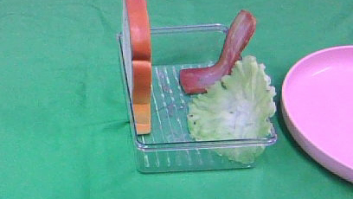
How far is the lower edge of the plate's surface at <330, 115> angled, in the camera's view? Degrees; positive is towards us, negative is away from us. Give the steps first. Normal (right, down, forward): x=0.13, y=-0.71, z=-0.69
Result: 46
